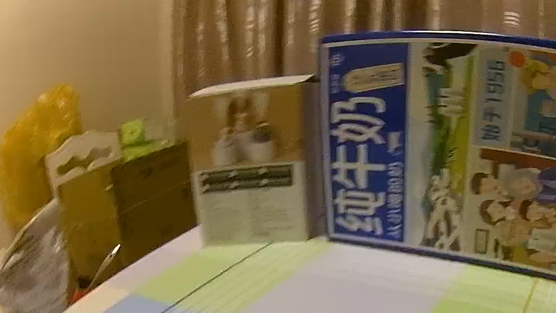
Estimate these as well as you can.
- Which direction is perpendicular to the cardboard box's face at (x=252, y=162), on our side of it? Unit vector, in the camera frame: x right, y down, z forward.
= (-0.25, 0.17, -0.95)
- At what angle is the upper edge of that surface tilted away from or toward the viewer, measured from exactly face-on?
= Toward by 11 degrees
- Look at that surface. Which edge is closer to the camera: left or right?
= Right
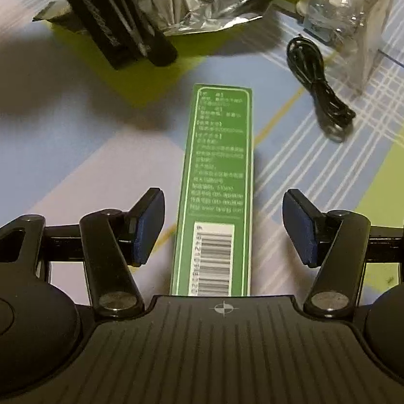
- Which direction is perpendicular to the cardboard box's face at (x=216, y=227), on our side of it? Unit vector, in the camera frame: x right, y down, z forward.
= (-0.03, -0.35, -0.94)
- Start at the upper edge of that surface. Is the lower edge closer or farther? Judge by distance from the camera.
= Closer
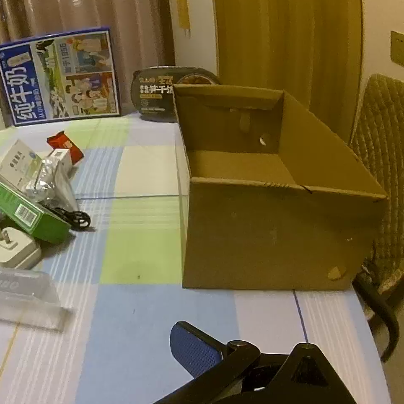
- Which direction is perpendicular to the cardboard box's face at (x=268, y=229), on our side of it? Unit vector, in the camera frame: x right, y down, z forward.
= (0.08, 0.57, -0.82)
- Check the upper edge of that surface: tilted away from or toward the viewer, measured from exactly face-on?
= Toward
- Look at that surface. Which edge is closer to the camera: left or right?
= Left
